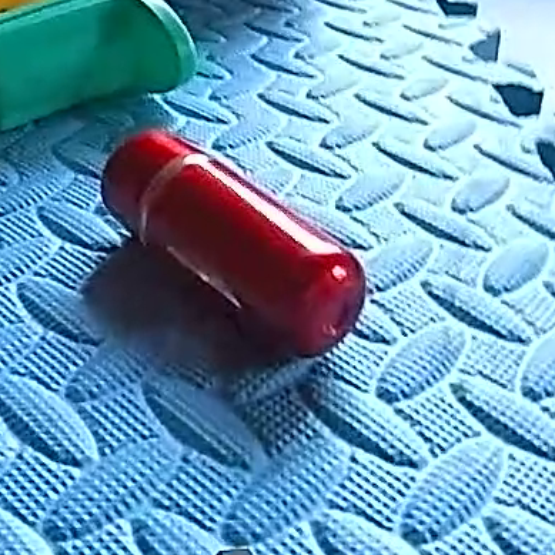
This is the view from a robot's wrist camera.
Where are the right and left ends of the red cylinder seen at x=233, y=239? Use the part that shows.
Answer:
x=352, y=327 and x=112, y=154
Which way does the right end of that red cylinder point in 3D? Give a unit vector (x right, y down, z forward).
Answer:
[0.70, 0.51, -0.49]
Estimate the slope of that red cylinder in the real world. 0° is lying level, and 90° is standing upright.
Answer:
6°
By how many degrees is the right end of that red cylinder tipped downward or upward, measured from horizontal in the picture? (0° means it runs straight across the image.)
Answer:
Down by 36°
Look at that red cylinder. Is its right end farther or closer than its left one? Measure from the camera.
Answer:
Closer
